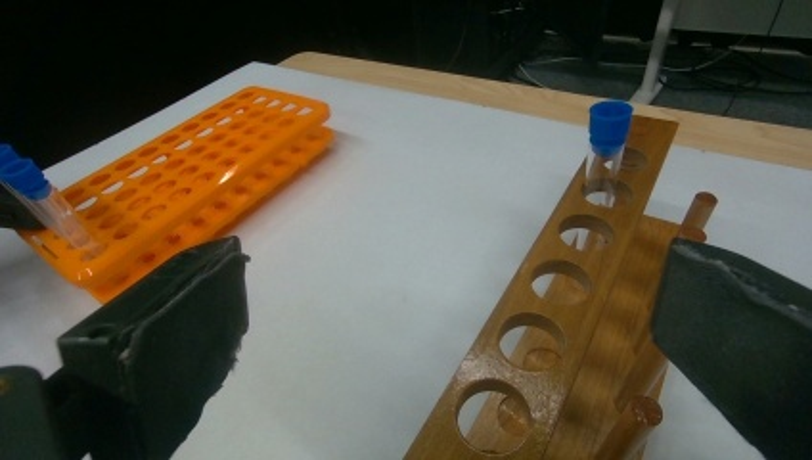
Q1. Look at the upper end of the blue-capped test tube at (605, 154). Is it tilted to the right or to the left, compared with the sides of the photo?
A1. right

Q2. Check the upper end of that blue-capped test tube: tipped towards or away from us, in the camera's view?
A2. towards

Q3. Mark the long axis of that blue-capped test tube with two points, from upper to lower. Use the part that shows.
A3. (613, 100) and (597, 205)

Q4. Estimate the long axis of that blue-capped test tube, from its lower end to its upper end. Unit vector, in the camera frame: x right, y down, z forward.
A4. (-0.21, -0.67, -0.71)

